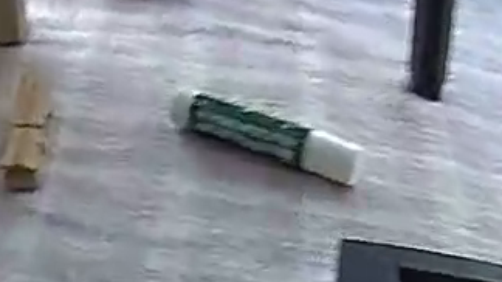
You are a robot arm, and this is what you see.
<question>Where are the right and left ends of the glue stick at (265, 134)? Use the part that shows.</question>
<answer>(357, 169) and (171, 105)</answer>
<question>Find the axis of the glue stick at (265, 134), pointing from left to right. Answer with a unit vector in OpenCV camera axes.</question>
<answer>(0.92, 0.29, -0.27)</answer>
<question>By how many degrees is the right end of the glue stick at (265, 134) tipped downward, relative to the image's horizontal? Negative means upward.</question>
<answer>19</answer>
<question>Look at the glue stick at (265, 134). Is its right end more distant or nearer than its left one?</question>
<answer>Nearer</answer>
